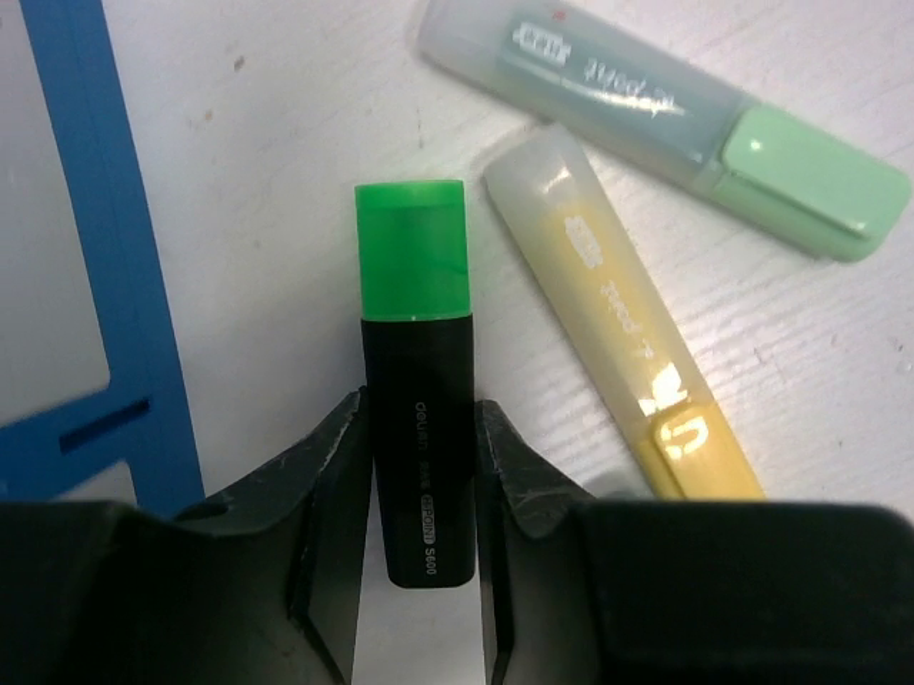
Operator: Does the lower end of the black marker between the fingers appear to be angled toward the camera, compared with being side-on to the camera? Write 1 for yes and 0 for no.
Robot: 0
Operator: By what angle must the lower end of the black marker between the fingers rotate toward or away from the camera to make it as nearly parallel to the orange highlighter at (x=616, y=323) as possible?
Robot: turn it toward the camera by 13°
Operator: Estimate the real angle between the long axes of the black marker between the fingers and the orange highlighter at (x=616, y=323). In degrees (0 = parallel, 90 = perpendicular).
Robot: 29°
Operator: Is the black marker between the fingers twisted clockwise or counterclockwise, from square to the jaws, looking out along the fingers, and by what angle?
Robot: counterclockwise by 1°
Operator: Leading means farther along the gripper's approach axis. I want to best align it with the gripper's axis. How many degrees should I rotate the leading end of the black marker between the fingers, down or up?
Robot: turn it down by 50°
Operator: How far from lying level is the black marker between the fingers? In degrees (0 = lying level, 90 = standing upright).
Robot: 1°
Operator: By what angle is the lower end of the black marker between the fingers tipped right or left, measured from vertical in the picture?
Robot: right by 1°
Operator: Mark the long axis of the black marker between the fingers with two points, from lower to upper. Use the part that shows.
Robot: (x=427, y=587) and (x=417, y=182)
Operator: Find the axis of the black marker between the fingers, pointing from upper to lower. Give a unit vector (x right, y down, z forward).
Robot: (0.01, 0.98, 0.18)
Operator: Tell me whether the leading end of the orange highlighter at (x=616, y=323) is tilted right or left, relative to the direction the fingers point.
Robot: left
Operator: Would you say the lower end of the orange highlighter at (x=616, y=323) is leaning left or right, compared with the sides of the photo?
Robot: right
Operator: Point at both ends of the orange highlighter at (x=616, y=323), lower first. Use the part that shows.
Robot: (x=715, y=516) and (x=522, y=142)
